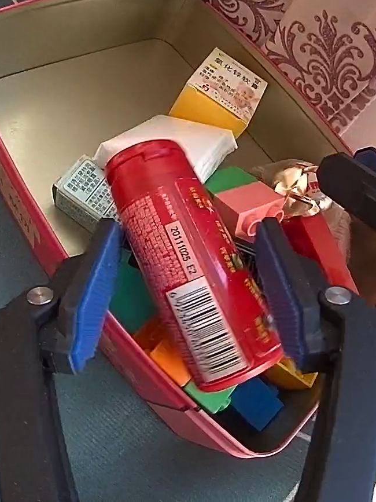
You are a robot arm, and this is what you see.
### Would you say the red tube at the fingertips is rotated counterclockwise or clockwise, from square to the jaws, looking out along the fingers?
counterclockwise

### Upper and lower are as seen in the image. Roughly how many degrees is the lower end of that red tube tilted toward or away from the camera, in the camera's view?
toward the camera by 3 degrees

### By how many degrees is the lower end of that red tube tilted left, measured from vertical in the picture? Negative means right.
-26

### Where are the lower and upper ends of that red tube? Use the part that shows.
247,379 and 133,145

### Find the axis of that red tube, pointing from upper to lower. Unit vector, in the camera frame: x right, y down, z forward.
x=0.43, y=0.90, z=-0.08

